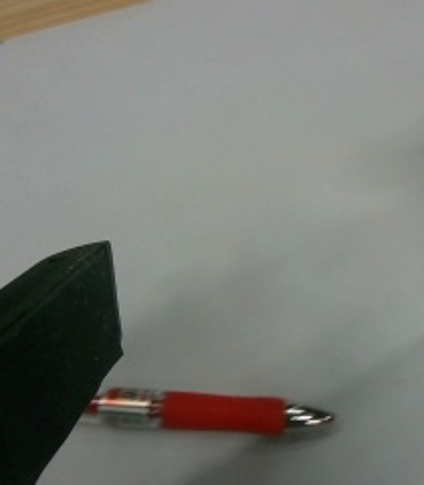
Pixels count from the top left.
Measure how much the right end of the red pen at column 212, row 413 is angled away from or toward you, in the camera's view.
6° toward

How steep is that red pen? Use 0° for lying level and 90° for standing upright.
2°

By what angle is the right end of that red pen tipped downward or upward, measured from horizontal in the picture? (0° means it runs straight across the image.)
4° down

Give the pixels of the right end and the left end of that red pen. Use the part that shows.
column 332, row 421 and column 85, row 404

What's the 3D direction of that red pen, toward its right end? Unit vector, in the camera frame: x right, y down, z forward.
x=0.99, y=0.08, z=-0.13

